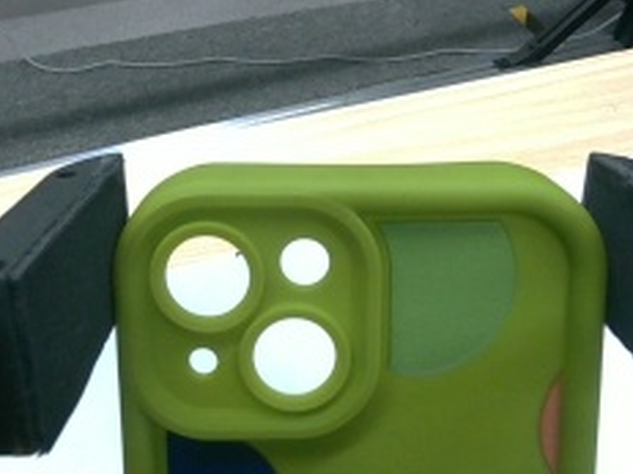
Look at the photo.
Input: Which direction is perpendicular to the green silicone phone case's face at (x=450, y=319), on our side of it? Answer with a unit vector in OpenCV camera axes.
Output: x=0.02, y=0.23, z=-0.97
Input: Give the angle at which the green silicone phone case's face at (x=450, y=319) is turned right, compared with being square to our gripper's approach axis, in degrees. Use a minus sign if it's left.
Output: 0
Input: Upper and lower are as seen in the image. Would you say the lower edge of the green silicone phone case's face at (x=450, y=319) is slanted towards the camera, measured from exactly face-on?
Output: no
